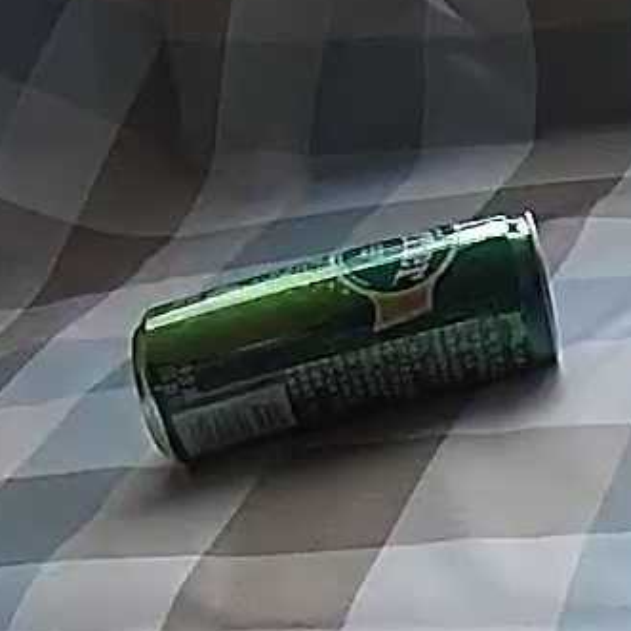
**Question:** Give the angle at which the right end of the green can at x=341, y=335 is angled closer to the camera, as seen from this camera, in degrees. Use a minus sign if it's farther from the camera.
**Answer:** 5

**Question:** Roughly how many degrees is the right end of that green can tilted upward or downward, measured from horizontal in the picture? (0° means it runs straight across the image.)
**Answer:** 16° up.

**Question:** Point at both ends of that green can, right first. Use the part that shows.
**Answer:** x=546, y=279 and x=138, y=398

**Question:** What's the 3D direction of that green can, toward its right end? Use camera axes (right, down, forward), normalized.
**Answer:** (0.96, -0.26, -0.09)

